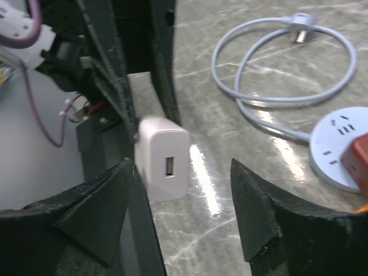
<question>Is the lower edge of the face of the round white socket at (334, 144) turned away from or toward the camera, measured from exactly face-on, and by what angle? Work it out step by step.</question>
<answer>Normal (right, down, forward): [-0.41, -0.35, -0.84]
Result: 19° toward</answer>
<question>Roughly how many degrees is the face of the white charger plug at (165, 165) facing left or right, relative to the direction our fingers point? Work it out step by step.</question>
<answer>Normal (right, down, forward): [0.28, 0.33, -0.90]
Fingers: [0.02, -0.77, 0.64]
Result: 21° right</answer>
